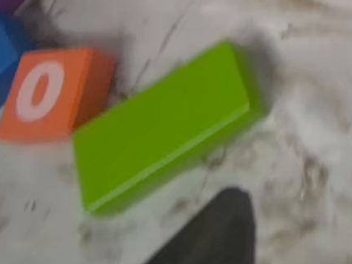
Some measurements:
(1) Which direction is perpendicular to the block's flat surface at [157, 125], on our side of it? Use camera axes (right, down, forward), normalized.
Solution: [-0.52, -0.20, -0.83]
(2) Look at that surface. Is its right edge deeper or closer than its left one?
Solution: closer
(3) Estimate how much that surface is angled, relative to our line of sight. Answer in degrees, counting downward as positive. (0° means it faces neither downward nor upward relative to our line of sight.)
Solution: -15
